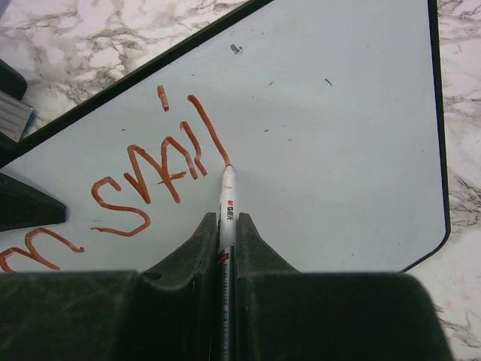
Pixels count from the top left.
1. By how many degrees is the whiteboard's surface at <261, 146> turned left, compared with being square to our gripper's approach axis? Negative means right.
-16
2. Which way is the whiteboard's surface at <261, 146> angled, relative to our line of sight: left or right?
right
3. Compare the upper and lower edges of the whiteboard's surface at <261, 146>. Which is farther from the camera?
lower
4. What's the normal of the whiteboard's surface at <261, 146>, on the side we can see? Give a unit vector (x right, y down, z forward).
(0.25, 0.48, -0.84)
